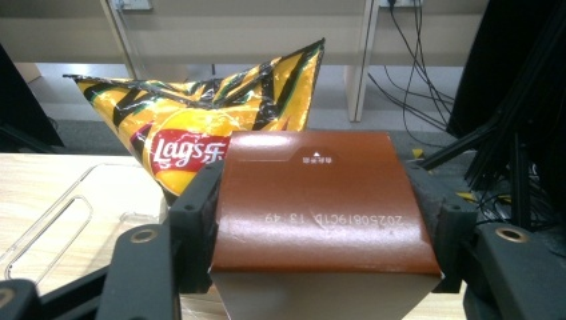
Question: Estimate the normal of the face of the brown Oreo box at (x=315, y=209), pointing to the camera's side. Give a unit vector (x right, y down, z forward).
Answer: x=0.04, y=-0.70, z=-0.71

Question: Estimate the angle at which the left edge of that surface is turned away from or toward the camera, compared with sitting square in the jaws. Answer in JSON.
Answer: {"direction": "toward", "degrees": 2}

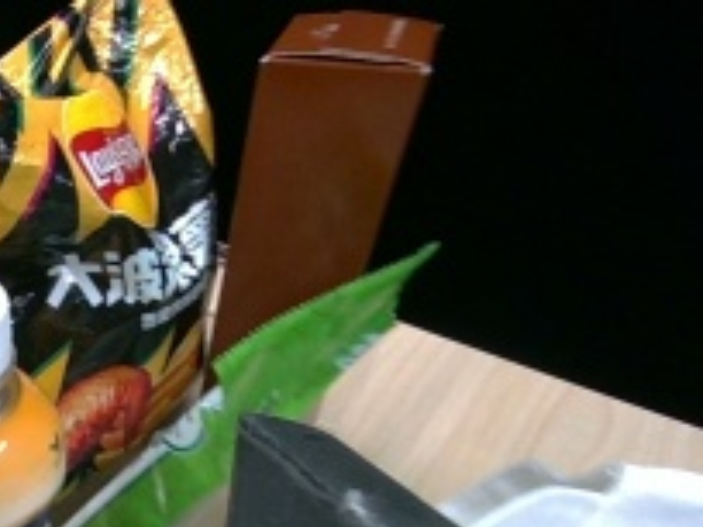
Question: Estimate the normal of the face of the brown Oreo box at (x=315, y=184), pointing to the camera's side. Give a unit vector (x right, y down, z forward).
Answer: x=-0.11, y=0.47, z=-0.88

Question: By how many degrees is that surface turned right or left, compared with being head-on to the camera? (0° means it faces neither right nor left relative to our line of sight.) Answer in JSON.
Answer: {"direction": "left", "degrees": 9}

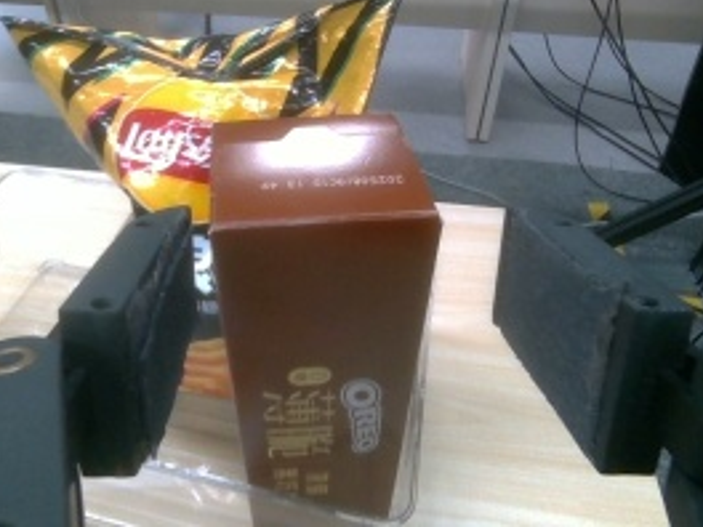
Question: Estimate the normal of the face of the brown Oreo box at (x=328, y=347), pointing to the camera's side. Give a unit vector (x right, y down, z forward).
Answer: x=0.14, y=0.69, z=-0.71

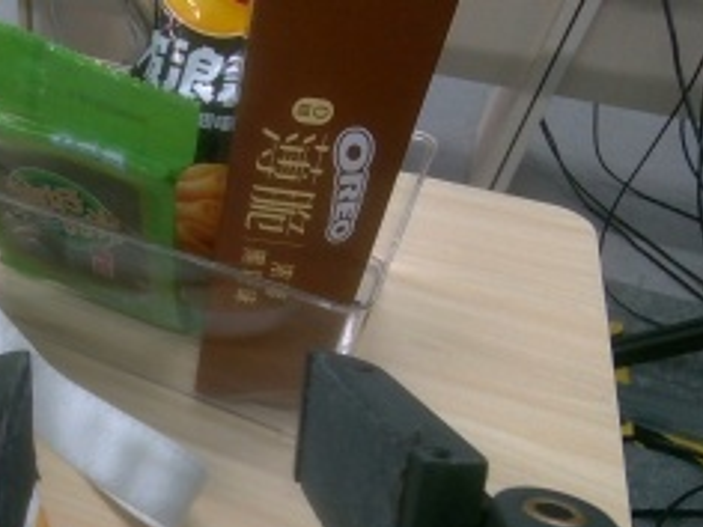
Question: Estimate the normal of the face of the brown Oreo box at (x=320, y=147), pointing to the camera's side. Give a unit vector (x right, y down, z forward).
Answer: x=0.07, y=0.57, z=-0.82

